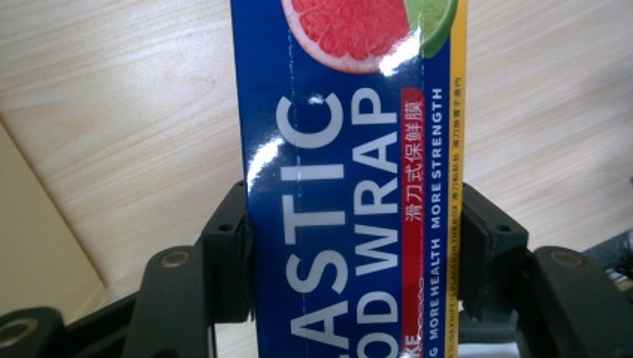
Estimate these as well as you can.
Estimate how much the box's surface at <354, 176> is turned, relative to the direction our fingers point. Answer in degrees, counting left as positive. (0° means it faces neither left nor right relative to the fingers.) -2
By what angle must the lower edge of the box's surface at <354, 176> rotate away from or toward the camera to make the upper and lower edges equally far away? turn it toward the camera by 7 degrees
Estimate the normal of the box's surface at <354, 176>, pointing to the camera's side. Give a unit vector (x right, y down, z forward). (0.03, 0.13, -0.99)
